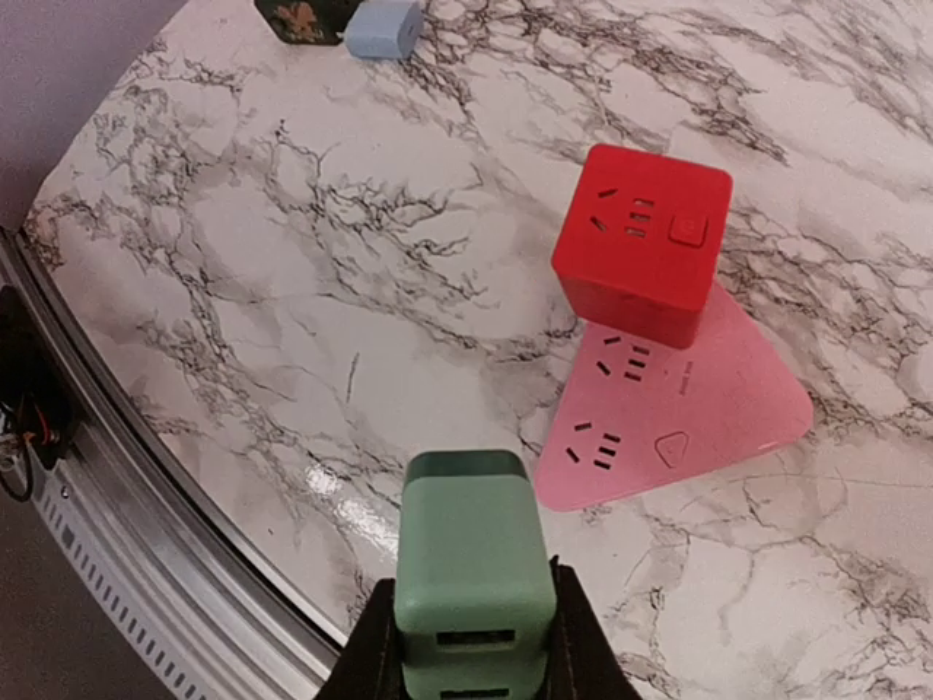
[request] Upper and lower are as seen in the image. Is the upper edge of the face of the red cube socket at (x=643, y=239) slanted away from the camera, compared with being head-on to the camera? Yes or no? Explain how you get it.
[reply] Normal (right, down, forward): (-0.35, -0.22, -0.91)
Result: yes
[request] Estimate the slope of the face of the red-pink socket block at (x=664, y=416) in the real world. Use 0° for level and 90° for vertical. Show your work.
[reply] Normal (right, down, forward): (-0.34, -0.21, -0.92)
Up: (-0.17, -0.16, -0.97)
Result: 11°
